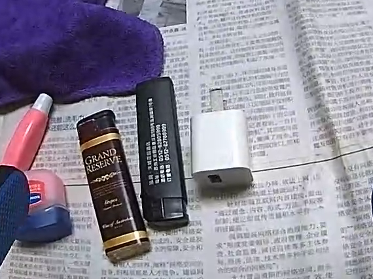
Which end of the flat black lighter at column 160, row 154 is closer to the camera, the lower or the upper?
Lower
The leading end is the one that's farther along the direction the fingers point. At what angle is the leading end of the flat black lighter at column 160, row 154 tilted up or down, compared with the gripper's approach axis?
Up by 39 deg
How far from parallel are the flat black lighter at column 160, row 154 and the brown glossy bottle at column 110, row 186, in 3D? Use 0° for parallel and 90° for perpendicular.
11 deg
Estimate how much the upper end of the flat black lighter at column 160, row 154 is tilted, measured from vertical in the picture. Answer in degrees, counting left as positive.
5
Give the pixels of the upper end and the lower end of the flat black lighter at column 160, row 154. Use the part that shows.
column 154, row 77 and column 166, row 230
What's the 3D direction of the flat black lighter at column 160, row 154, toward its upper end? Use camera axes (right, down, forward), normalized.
x=-0.10, y=-0.90, z=0.42
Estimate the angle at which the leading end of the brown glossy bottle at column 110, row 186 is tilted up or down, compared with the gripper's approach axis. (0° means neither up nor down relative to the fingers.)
Up by 37 deg
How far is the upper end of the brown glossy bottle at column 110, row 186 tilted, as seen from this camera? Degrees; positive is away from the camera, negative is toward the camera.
23
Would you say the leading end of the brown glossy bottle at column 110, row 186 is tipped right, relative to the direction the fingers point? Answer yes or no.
No
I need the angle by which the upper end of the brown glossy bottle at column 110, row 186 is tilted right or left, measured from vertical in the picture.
Left by 13 deg
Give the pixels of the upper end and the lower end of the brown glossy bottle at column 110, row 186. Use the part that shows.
column 93, row 112 and column 129, row 259
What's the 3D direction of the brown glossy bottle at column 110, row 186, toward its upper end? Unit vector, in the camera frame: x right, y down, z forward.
x=-0.29, y=-0.85, z=0.43
